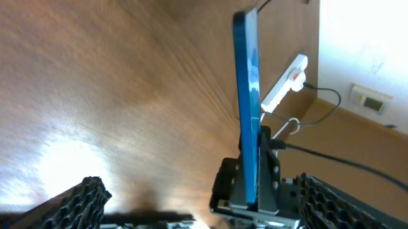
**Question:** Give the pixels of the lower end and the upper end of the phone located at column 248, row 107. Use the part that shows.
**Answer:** column 252, row 204 and column 244, row 9

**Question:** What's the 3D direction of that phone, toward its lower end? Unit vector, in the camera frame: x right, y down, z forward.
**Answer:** [0.14, 0.86, 0.49]

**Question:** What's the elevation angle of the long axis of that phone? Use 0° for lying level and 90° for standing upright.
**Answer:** 13 degrees

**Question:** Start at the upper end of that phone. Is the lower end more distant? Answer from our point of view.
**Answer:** yes

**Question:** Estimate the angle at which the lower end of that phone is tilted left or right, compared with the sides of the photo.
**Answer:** right by 2 degrees

